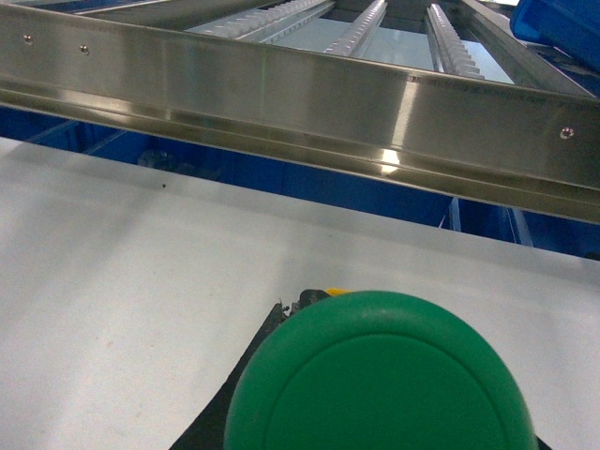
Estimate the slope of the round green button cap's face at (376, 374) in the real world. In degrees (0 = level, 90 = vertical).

30°

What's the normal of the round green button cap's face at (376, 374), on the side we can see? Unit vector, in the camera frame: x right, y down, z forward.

(-0.09, -0.27, -0.96)

